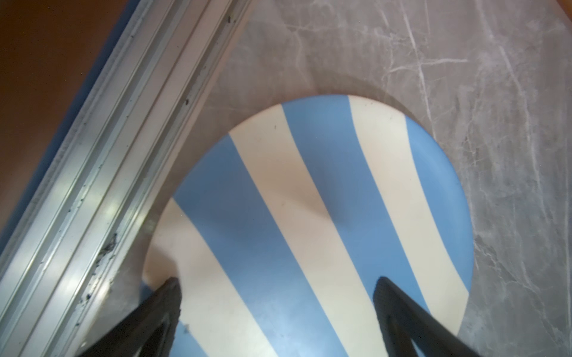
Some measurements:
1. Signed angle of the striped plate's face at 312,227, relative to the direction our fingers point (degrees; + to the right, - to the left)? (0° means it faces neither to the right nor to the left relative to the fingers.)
15
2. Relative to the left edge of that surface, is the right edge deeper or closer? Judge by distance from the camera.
deeper
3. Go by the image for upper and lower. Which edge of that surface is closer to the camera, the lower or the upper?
upper
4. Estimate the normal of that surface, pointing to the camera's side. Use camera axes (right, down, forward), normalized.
[0.27, 0.12, -0.95]
